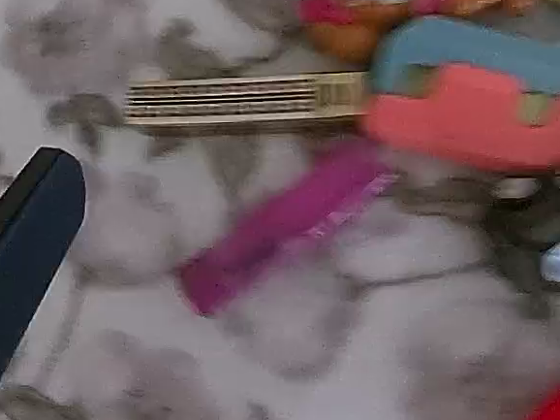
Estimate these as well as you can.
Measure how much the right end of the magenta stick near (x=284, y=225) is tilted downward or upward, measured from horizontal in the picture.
upward by 36 deg
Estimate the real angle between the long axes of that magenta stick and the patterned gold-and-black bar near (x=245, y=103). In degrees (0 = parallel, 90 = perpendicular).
36 deg
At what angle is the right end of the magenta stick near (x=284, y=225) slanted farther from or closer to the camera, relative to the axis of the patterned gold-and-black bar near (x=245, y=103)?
farther from the camera by 2 deg
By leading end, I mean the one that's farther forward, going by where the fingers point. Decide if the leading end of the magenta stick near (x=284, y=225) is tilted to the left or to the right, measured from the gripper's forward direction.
to the right
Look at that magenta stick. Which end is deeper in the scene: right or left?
the left end
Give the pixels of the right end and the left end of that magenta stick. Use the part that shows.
(x=382, y=149) and (x=183, y=296)
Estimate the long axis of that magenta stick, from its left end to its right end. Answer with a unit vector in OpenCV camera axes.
[0.78, -0.60, -0.15]
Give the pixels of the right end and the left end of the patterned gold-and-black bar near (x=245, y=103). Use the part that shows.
(x=366, y=98) and (x=125, y=106)
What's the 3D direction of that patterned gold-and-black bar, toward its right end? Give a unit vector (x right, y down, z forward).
[0.98, -0.01, -0.21]
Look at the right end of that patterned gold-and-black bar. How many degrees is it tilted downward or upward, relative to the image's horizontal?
upward by 2 deg
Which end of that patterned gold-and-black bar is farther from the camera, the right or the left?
the left end
